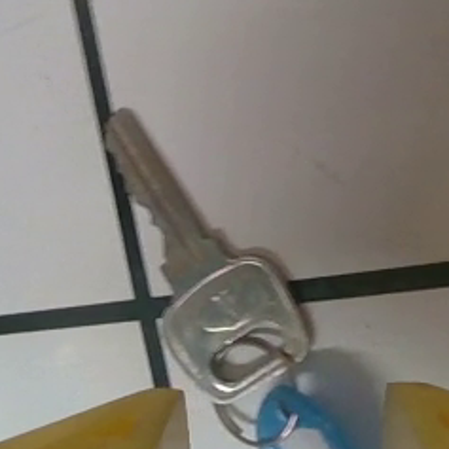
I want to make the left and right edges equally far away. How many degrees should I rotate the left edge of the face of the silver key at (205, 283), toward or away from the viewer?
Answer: Turn it toward the viewer by 31°
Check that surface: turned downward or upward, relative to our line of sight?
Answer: Downward
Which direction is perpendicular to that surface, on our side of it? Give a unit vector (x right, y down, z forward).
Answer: [-0.48, 0.16, -0.86]
